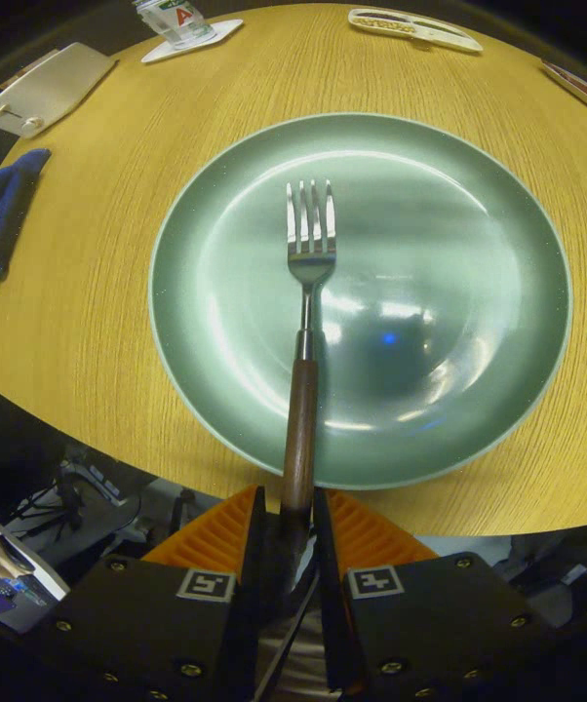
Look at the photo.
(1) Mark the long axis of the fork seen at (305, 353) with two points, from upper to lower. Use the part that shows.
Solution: (312, 179) and (293, 527)
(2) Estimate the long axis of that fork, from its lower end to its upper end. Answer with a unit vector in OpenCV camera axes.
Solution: x=0.05, y=-0.98, z=0.21
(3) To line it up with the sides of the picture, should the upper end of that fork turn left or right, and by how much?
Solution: turn it 3° left
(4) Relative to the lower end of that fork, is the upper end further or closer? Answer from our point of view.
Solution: further
